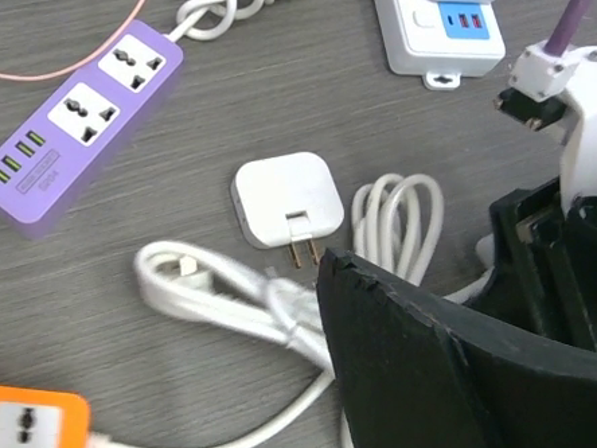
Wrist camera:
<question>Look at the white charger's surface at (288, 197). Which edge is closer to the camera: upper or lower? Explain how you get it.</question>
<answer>Normal (right, down, forward): x=0.31, y=-0.31, z=-0.90
Result: the lower edge</answer>
